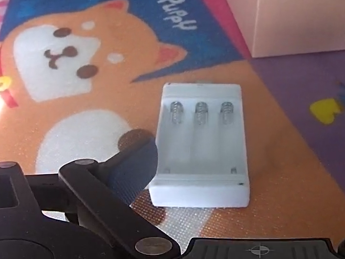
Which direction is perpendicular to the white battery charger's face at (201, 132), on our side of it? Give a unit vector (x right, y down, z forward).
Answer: [-0.08, -0.60, -0.80]
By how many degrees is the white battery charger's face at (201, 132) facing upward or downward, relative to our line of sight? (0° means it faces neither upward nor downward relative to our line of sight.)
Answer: 36 degrees up.
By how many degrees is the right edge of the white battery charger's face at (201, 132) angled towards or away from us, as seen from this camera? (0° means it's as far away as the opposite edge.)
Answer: 2 degrees towards.
